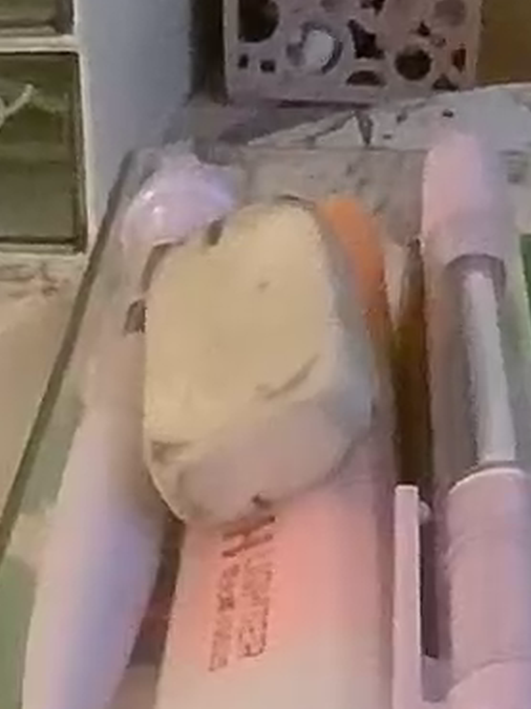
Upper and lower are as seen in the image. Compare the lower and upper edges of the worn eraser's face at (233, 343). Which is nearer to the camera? the lower edge
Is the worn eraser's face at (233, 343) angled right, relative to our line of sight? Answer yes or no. no
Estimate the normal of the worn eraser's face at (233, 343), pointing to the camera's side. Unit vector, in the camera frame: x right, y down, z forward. [-0.40, -0.73, -0.56]
